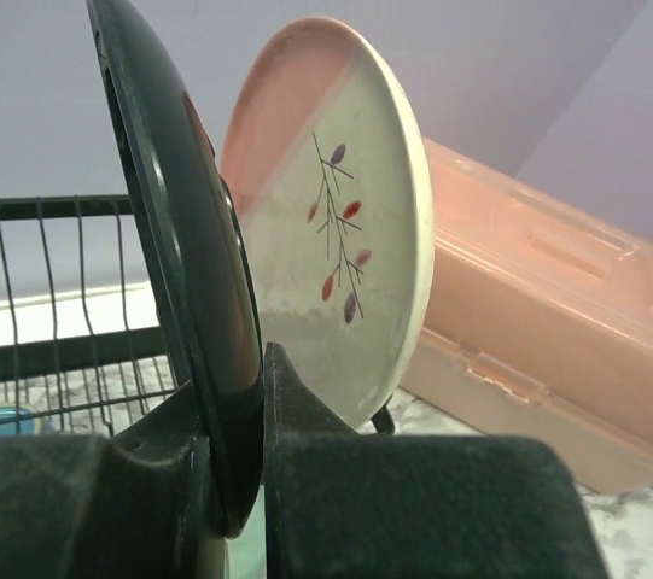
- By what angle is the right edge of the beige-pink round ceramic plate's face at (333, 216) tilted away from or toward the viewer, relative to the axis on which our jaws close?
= 67° toward the viewer
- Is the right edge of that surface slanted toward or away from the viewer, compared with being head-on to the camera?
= toward the viewer
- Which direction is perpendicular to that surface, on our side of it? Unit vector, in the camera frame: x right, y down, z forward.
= (-0.87, 0.06, -0.50)
